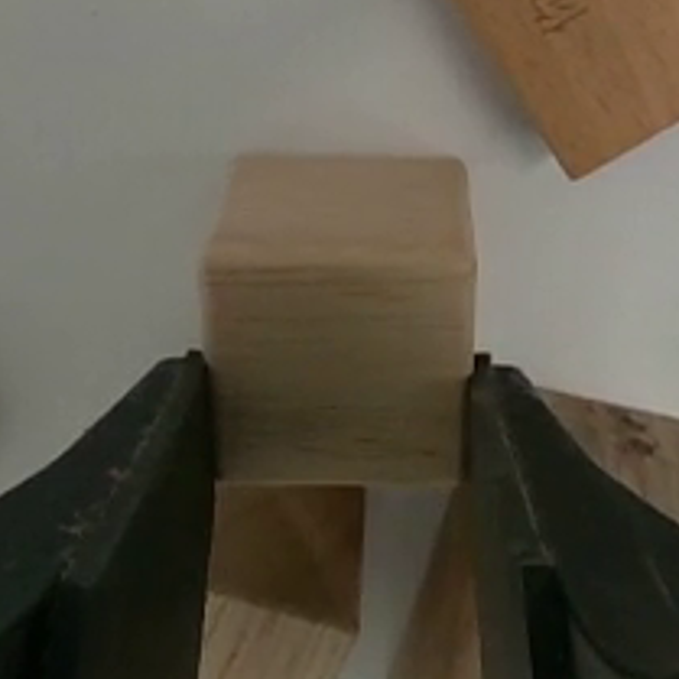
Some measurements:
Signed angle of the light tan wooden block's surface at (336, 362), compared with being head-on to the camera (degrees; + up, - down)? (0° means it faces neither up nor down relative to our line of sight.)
-27
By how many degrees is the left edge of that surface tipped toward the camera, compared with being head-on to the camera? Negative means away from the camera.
-6
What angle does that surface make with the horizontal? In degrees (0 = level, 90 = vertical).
5°
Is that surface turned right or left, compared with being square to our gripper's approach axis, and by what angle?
3° left
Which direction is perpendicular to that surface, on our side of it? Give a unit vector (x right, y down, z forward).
(-0.09, 0.43, -0.90)
